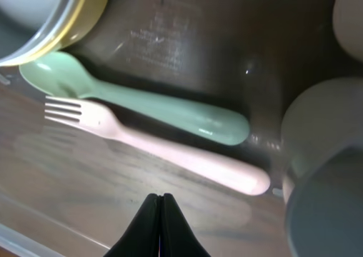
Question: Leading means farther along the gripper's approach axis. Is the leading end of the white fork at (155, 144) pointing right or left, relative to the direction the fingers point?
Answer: left

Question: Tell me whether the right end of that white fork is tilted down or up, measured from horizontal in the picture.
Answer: down

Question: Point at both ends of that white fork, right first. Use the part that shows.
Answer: (267, 189) and (45, 100)

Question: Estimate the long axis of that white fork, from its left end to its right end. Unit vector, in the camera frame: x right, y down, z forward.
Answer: (0.93, 0.36, -0.06)

